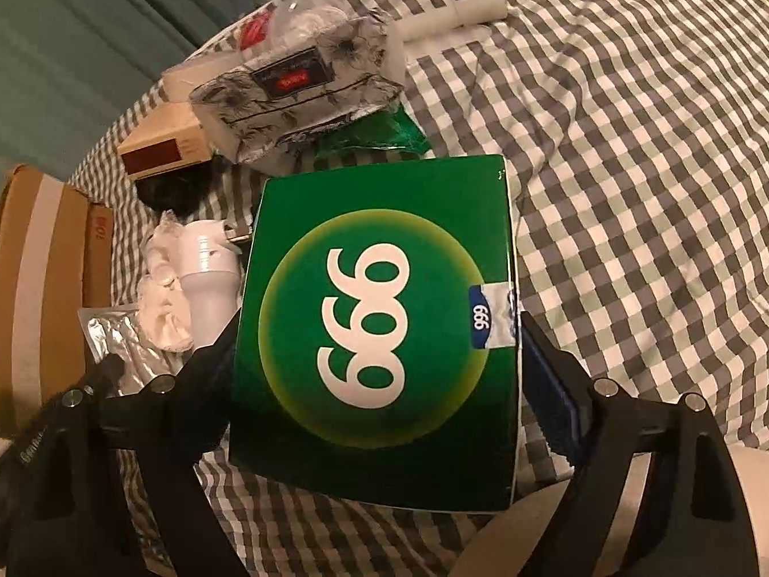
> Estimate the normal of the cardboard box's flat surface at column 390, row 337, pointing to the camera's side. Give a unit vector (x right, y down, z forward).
(-0.19, -0.23, -0.95)
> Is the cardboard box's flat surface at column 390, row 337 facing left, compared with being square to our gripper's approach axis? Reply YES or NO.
YES
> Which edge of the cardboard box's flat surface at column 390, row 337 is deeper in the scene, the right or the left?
the left edge
